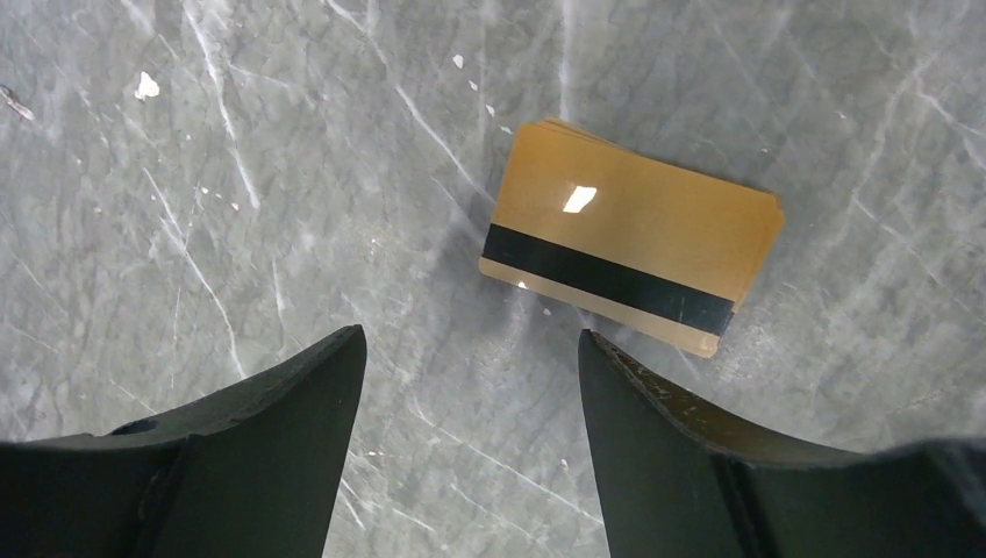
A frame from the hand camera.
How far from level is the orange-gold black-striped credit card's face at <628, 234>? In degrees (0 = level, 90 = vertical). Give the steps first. Normal (right, down, forward): (-0.23, 0.19, -0.95)
Up: (-0.23, 0.19, -0.95)
Result: 0 deg
